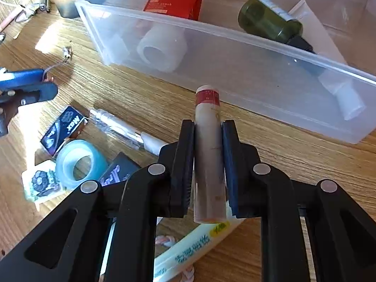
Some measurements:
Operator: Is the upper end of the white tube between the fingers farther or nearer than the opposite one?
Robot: farther
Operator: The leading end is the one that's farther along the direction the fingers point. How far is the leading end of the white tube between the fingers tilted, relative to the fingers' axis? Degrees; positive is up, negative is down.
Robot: 31
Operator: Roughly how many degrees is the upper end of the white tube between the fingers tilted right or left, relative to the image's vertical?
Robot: 0°
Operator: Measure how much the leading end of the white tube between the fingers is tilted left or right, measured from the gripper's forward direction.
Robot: 0°
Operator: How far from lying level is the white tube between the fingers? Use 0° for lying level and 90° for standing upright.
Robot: 3°
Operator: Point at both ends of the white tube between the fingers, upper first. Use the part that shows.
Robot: (207, 85) and (208, 223)
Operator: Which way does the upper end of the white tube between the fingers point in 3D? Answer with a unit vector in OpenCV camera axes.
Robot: x=0.05, y=-0.89, z=0.45
